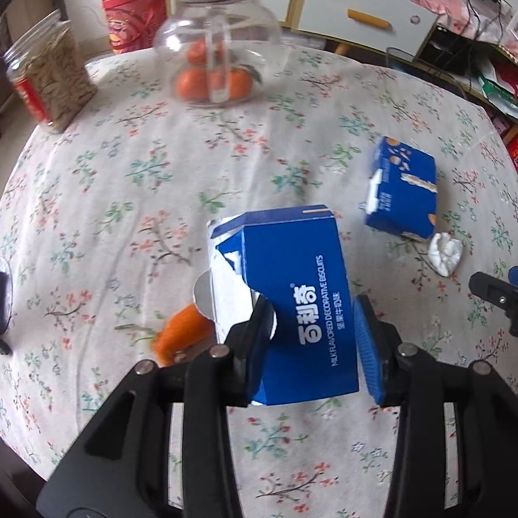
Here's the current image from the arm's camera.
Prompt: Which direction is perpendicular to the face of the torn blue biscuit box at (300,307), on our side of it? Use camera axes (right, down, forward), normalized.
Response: (-0.09, -0.11, -0.99)

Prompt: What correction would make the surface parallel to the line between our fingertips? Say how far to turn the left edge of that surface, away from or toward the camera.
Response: turn it away from the camera by 6 deg

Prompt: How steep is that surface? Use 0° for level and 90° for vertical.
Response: 12 deg

